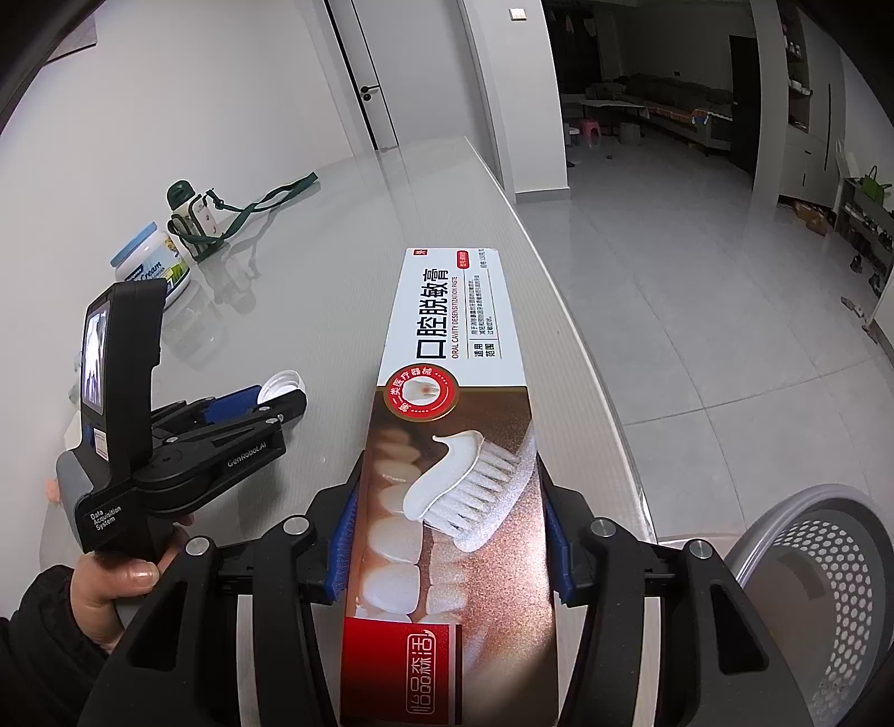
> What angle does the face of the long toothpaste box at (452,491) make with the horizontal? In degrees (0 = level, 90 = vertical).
11°
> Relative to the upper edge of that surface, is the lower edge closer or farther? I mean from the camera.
closer
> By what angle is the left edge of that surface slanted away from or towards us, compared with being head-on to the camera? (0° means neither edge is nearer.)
away from us by 1°
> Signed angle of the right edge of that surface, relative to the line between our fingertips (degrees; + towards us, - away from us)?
1
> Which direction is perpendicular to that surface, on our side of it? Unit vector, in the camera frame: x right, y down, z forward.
[-0.02, -0.66, -0.75]
